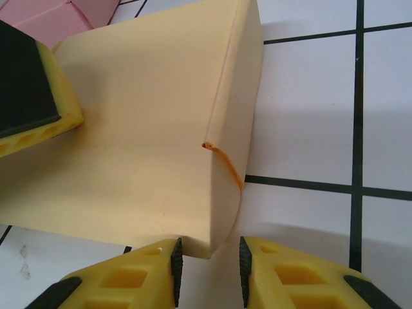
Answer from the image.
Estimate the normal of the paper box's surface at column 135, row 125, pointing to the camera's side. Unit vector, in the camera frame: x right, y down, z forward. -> [-0.35, -0.44, -0.83]
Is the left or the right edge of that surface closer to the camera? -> right
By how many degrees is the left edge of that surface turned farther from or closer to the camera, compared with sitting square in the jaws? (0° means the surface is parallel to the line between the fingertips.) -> 19 deg farther
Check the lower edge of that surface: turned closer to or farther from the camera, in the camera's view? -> closer
